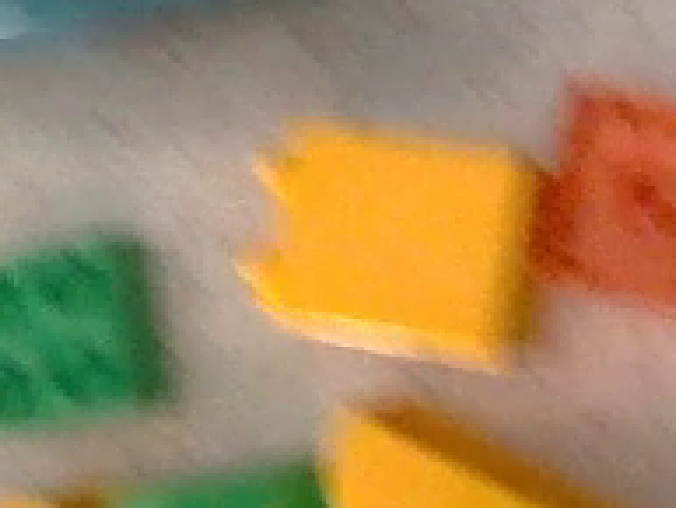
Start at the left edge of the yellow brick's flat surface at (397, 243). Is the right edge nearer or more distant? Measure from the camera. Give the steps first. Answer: Normal (right, down, forward): x=-0.31, y=-0.03, z=-0.95
Result: Nearer.
